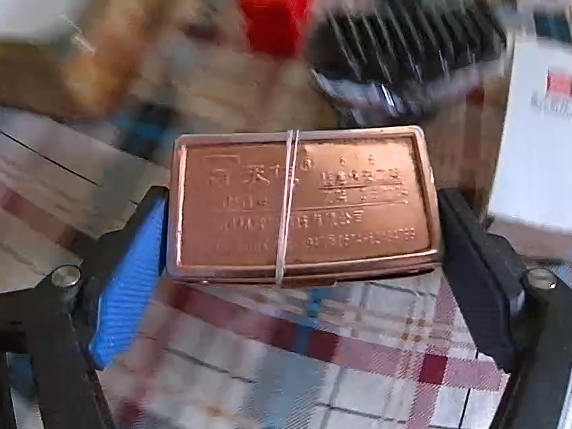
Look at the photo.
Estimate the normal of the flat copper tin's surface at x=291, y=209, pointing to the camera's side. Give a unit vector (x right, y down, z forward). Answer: x=-0.05, y=-0.34, z=-0.94
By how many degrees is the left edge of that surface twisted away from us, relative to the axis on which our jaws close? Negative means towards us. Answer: 1
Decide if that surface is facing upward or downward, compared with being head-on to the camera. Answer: Up
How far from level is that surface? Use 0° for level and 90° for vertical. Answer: 3°
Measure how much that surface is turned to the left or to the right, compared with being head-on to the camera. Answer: 2° left
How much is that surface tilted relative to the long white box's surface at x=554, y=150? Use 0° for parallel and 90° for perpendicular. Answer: 5°
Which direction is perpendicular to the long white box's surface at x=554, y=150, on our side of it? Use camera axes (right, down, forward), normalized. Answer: x=-0.13, y=-0.32, z=-0.94
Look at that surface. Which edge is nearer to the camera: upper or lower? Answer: Lower
